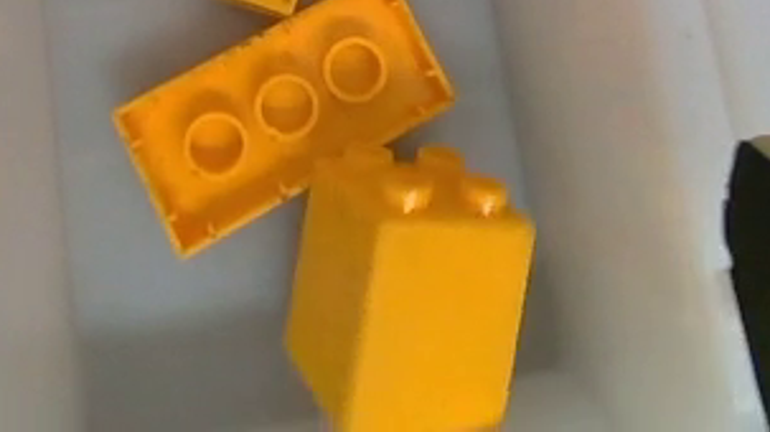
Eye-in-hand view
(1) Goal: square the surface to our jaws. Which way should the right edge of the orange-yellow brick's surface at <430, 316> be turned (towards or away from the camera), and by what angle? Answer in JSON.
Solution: {"turn": "towards", "degrees": 7}
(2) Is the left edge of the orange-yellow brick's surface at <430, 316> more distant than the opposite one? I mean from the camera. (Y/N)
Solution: N
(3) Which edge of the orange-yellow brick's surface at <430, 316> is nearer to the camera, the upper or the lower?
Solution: upper
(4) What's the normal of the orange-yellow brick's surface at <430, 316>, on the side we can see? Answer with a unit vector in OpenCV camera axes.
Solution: [0.16, 0.40, -0.90]
